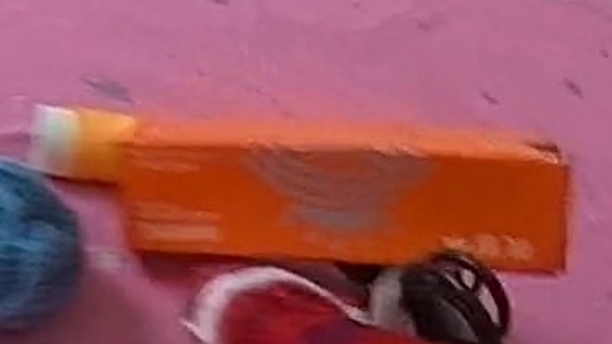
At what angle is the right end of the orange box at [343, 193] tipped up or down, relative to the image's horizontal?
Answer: 0°
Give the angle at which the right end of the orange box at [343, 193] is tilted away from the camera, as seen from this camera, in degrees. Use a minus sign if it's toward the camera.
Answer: -2
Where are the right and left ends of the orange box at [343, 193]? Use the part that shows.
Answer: [570, 197] and [115, 198]
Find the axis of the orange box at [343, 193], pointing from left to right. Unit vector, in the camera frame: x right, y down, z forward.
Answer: [1.00, -0.03, -0.06]
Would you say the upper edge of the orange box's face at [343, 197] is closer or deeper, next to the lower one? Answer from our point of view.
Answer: Closer
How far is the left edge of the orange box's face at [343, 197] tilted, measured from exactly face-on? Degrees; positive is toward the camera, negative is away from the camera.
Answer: -1
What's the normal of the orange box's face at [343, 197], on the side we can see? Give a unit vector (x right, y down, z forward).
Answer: [-0.06, 0.20, -0.98]
